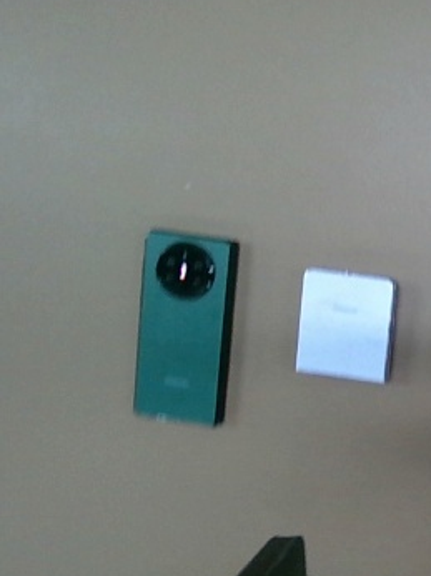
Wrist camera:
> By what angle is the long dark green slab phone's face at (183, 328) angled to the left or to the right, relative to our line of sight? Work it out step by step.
Normal (right, down, forward): x=-0.44, y=0.10, z=-0.89
Result: 29 degrees left.
